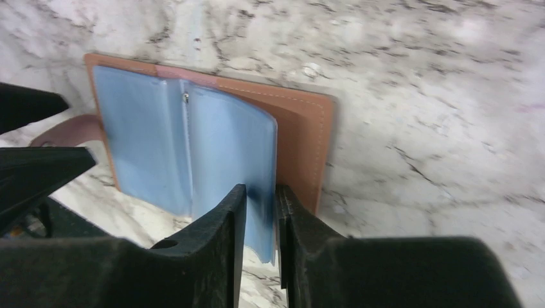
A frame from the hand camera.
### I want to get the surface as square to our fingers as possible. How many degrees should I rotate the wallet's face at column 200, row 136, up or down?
turn it 24° down

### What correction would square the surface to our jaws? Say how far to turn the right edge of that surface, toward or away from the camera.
turn it 22° away from the camera

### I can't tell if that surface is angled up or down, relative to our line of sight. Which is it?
down

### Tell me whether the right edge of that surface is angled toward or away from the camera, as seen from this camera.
toward the camera

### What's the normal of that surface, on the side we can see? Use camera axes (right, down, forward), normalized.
x=-0.36, y=0.40, z=-0.84

